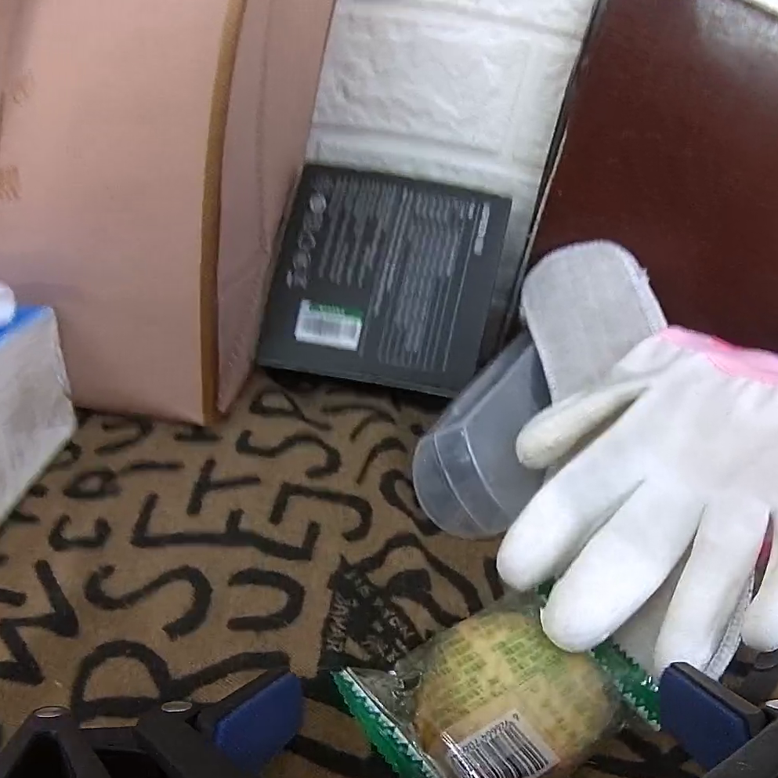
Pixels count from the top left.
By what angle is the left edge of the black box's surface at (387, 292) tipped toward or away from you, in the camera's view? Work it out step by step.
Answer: Normal (right, down, forward): x=-0.01, y=-0.07, z=-1.00
Result: away from me by 1 degree
